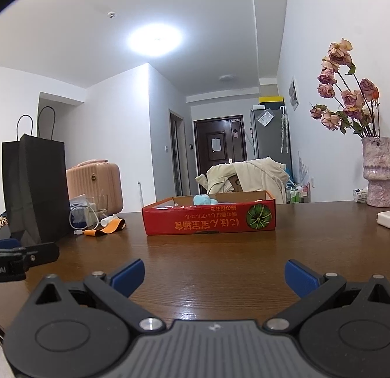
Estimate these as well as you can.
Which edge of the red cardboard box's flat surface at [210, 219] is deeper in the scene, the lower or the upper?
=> lower
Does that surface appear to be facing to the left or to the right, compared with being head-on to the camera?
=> left
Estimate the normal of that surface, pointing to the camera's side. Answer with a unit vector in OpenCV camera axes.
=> [-0.23, 0.13, -0.96]
